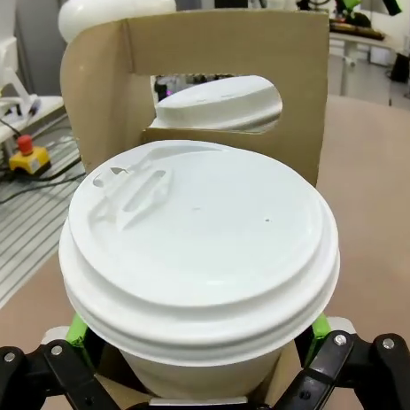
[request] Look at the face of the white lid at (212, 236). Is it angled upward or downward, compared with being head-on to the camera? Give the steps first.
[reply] Normal (right, down, forward): x=-0.01, y=-0.74, z=-0.67
Result: Up
